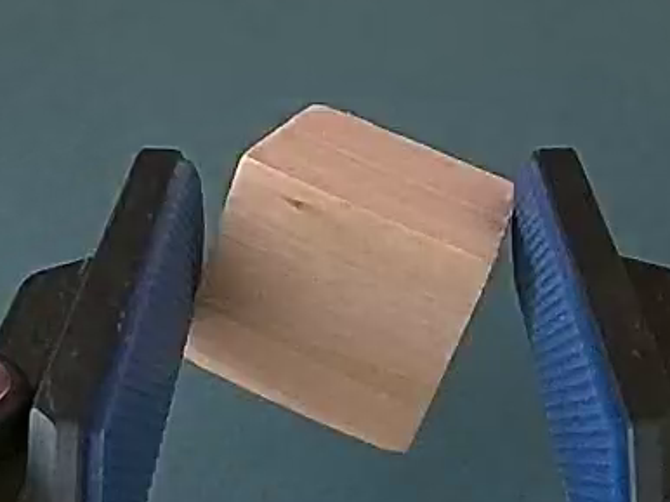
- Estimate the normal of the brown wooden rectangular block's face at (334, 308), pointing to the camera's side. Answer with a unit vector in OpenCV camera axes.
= x=-0.25, y=0.48, z=-0.84
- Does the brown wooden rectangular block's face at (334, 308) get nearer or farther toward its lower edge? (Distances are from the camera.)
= Farther
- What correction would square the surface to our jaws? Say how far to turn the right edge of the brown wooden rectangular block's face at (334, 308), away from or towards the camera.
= Turn it away from the camera by 13°
